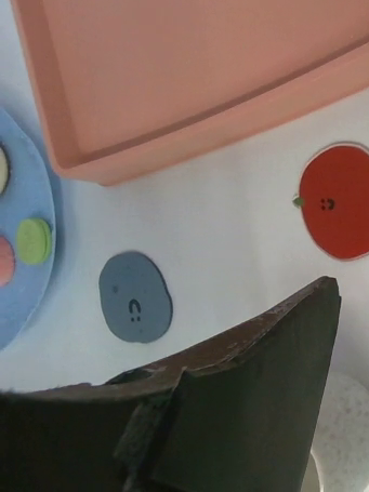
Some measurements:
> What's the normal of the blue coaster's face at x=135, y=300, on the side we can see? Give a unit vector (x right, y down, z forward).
(-0.74, 0.06, -0.67)
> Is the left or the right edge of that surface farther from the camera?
left
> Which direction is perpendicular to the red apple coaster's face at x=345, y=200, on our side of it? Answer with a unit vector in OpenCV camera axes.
(-0.74, 0.07, -0.67)
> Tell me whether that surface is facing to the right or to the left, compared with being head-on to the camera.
left
